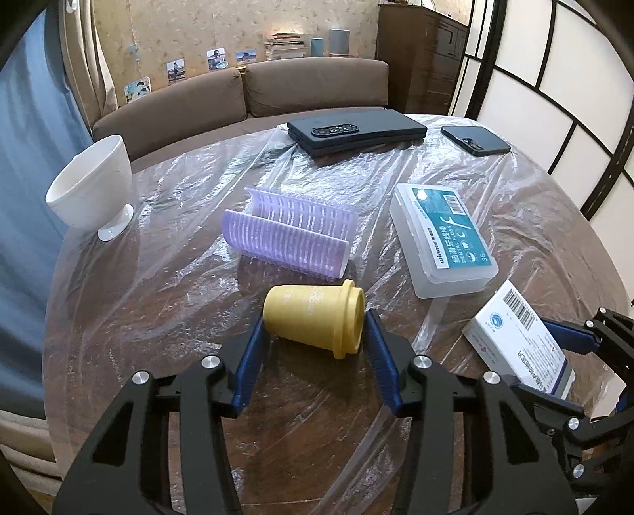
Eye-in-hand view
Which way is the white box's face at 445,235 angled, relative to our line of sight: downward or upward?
Up.

